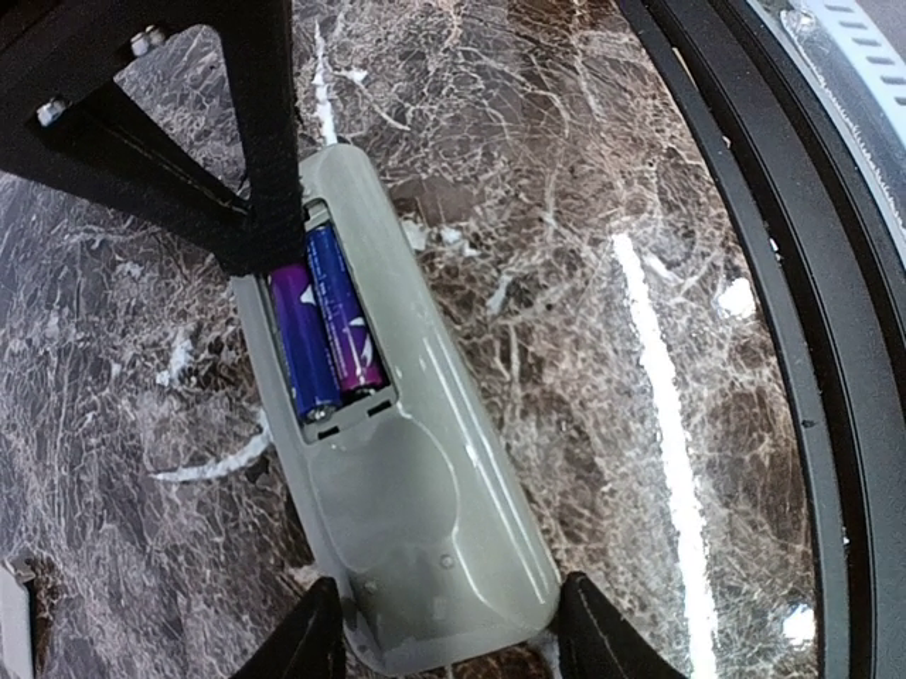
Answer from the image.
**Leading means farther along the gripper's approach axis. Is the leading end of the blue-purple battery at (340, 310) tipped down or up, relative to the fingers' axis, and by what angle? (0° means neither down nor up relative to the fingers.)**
Up by 47°.

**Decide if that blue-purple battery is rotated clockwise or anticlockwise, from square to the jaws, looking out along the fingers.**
Anticlockwise.

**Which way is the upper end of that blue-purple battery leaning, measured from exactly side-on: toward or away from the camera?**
Away.

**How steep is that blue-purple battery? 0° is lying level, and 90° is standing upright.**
0°.

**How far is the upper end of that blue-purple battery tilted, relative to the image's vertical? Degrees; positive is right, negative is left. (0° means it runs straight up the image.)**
-16

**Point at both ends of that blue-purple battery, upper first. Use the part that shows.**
(317, 226) and (365, 394)

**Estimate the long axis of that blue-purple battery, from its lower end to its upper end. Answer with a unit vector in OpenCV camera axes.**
x=-0.34, y=-0.89, z=0.31

